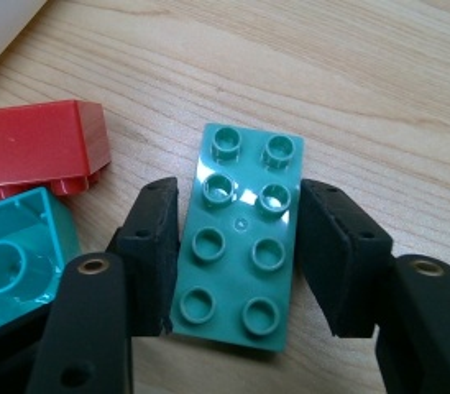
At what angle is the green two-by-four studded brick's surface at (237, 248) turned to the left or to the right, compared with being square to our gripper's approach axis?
0°
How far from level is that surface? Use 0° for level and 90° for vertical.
0°
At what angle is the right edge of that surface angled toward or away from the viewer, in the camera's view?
5° away
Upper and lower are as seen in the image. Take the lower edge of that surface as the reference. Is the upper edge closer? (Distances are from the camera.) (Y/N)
N
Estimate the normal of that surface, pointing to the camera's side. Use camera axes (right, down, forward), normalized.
(0.05, -0.34, -0.94)
